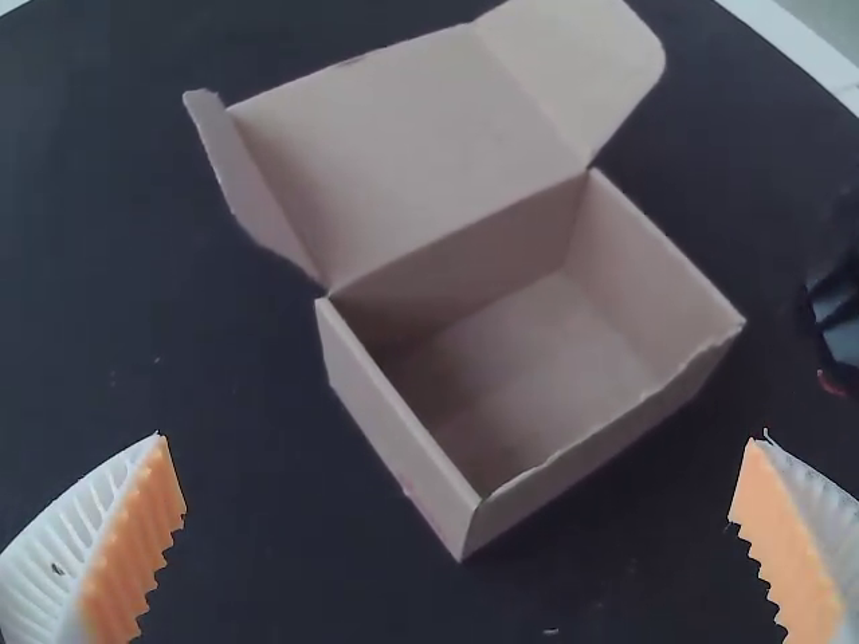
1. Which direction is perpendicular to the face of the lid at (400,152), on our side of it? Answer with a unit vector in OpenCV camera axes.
(0.14, -0.35, -0.93)
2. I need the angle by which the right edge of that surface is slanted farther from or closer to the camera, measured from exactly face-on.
farther by 8°
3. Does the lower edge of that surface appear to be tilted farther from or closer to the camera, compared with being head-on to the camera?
closer
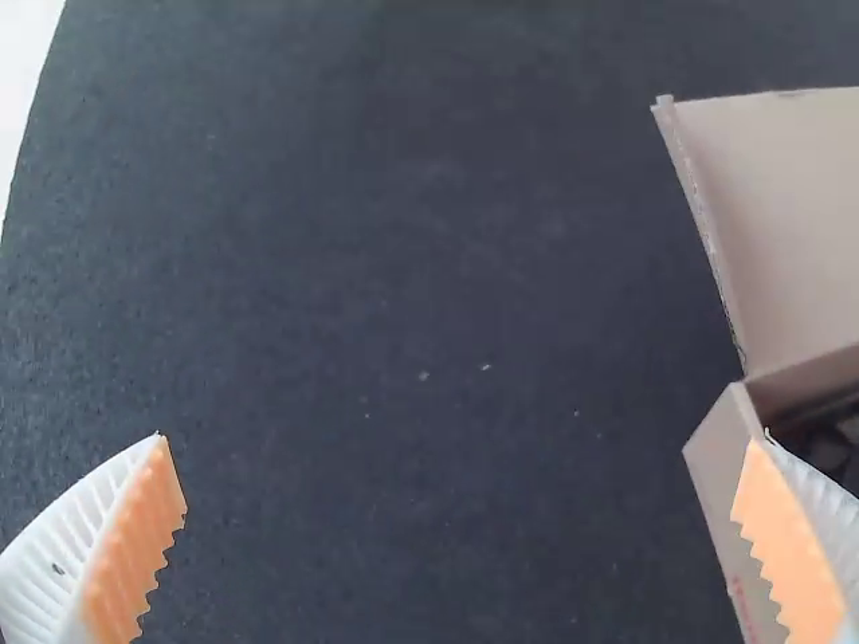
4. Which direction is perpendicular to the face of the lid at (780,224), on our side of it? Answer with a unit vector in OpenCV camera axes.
(-0.04, -0.26, -0.97)
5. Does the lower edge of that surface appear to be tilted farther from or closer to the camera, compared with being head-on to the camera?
closer
